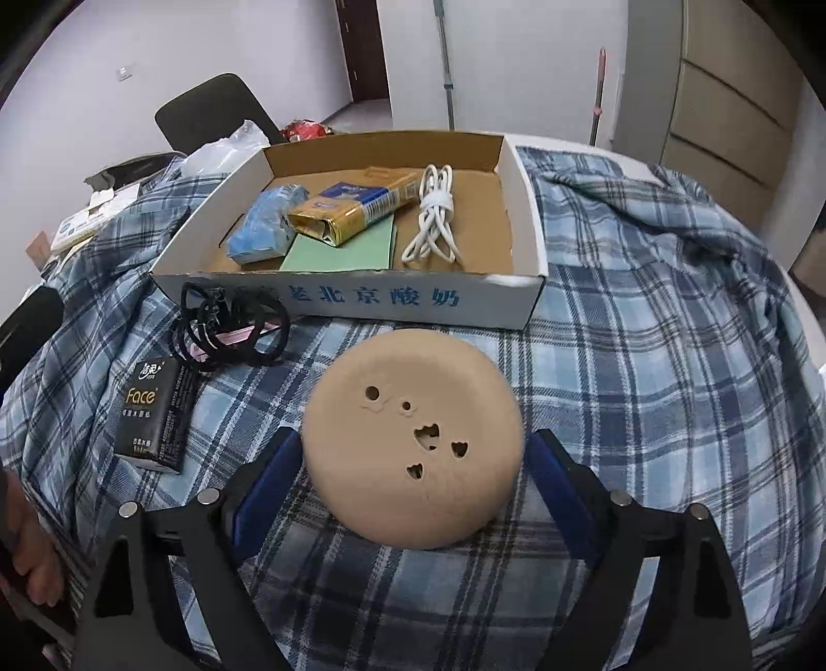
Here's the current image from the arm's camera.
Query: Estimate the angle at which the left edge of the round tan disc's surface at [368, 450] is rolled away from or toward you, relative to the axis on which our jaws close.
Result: away by 11 degrees
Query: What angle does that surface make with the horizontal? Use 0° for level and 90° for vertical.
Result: 17 degrees
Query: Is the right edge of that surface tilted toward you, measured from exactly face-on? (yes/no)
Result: yes
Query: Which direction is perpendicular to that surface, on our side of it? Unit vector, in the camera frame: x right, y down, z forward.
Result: (-0.18, -0.33, -0.93)
